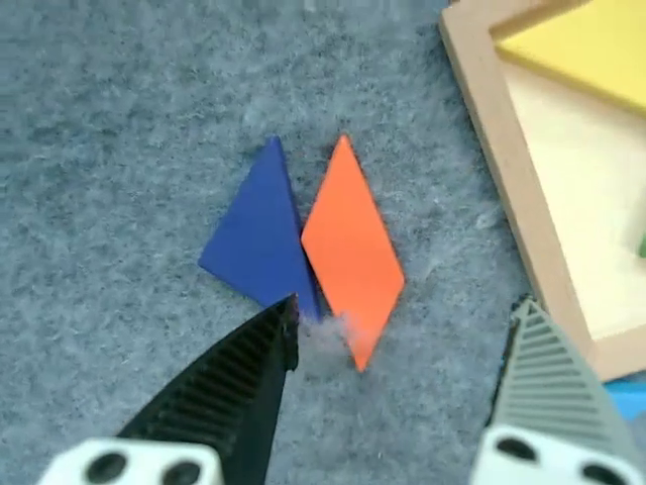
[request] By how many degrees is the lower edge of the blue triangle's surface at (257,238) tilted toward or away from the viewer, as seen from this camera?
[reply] away from the viewer by 11°
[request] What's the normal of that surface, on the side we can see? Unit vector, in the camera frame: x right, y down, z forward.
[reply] x=-0.03, y=0.20, z=-0.98
